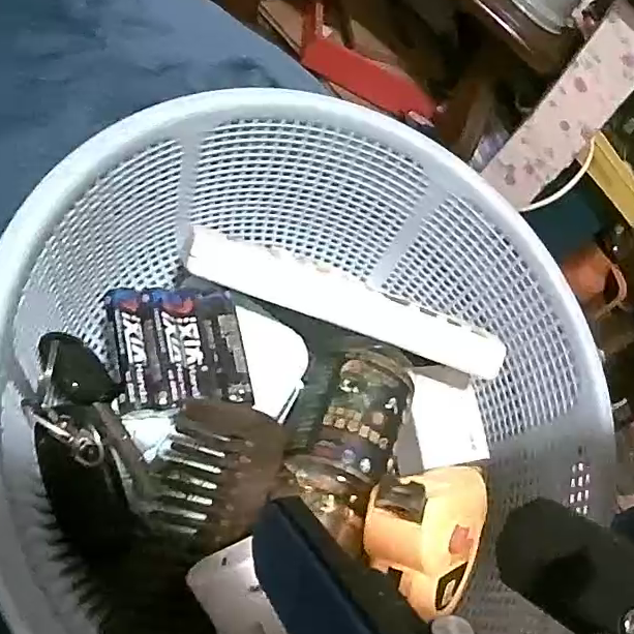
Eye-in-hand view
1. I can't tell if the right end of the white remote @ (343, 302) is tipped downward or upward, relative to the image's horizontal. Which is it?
downward
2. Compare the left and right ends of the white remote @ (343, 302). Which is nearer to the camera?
the left end
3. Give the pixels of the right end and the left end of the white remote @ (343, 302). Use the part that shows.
(503, 366) and (178, 244)
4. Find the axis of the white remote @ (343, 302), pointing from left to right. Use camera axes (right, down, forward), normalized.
(0.93, 0.32, 0.19)
